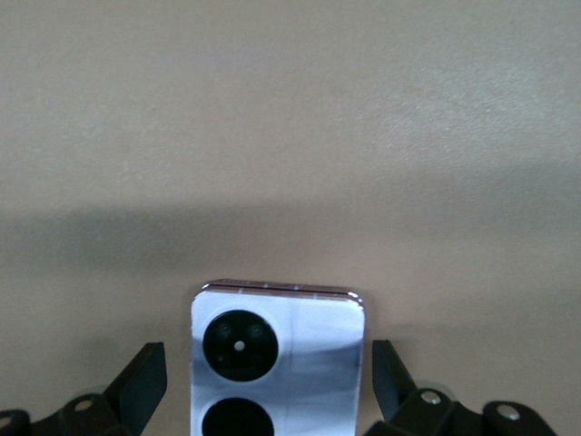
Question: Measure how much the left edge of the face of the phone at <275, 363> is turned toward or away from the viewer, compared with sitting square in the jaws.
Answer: Away by 2°.

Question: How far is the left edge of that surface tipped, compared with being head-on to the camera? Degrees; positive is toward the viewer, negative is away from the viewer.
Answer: -5

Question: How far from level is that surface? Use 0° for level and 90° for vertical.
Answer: 2°.

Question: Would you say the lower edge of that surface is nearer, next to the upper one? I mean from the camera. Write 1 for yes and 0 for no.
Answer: 0

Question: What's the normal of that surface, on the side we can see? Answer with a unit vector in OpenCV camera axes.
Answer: [-0.04, 0.08, -1.00]

